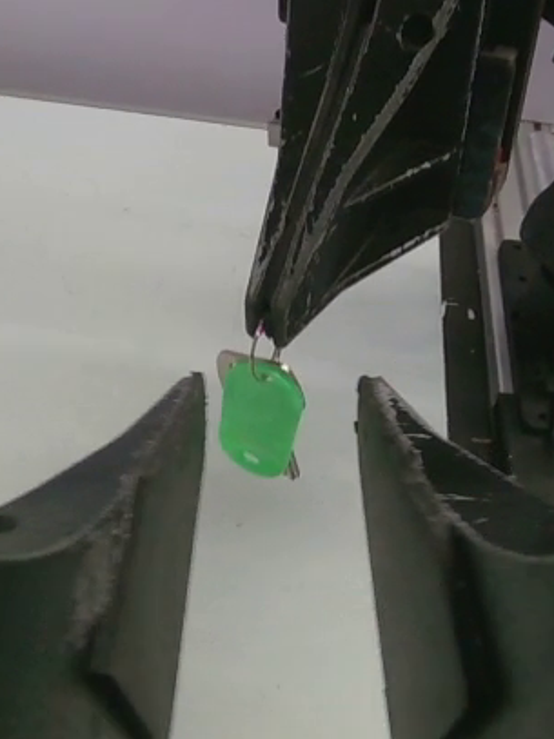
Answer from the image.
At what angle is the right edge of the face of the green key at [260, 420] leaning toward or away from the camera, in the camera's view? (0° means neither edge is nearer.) 14° toward
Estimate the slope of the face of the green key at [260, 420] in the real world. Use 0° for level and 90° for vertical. 63°
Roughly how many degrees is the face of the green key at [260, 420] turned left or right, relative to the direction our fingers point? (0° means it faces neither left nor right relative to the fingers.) 12° left
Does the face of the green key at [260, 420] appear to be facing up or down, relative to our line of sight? Down
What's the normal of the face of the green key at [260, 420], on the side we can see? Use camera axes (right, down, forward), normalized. [-0.19, 0.42, -0.89]
